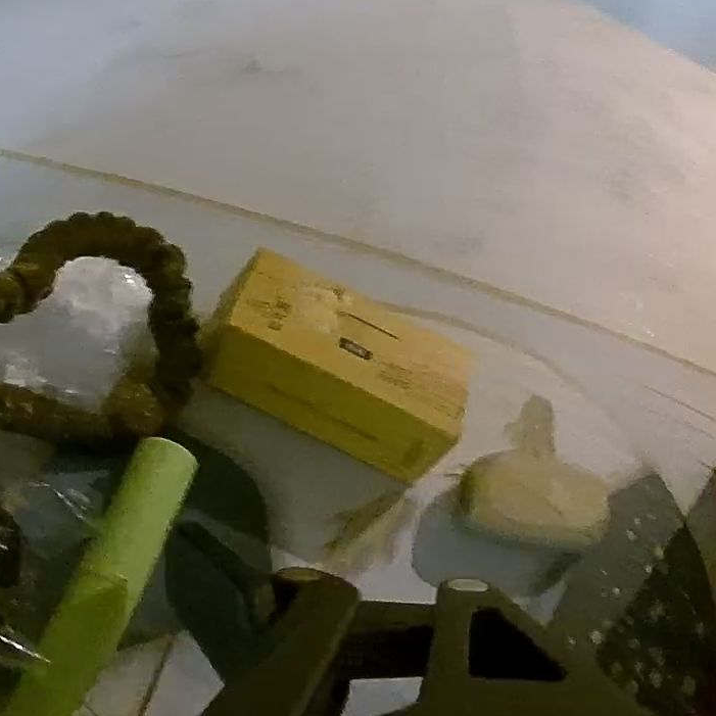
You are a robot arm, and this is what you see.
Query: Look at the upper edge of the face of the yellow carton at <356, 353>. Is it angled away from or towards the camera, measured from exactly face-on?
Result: away from the camera
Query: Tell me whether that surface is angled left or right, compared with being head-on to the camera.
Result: right
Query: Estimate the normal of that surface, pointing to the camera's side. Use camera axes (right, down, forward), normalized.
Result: x=0.34, y=-0.51, z=-0.79
